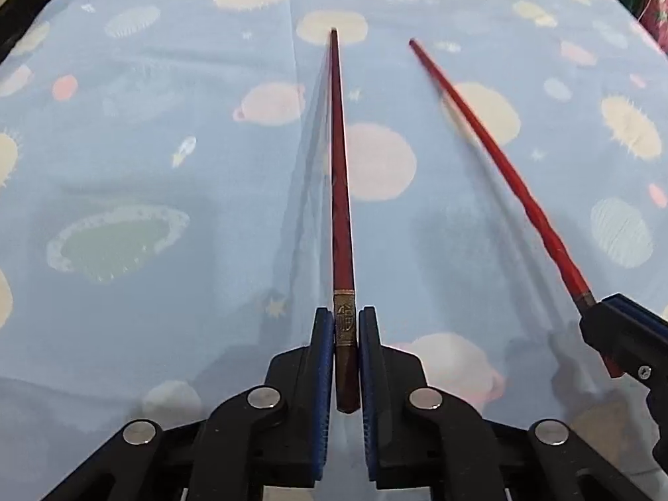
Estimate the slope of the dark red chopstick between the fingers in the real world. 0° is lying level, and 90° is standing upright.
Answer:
13 degrees.
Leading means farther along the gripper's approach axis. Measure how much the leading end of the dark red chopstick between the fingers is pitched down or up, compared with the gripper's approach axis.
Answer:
Up by 30 degrees.
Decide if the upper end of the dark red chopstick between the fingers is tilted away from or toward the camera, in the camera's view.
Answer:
Away from the camera.
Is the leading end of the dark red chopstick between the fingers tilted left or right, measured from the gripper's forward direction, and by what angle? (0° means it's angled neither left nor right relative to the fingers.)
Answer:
Left by 2 degrees.
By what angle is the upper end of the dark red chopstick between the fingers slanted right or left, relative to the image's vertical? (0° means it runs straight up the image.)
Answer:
Left by 2 degrees.
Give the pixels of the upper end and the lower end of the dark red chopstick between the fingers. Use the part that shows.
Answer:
(333, 29) and (349, 413)
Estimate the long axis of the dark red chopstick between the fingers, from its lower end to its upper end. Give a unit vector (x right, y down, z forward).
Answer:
[-0.02, -0.78, 0.63]
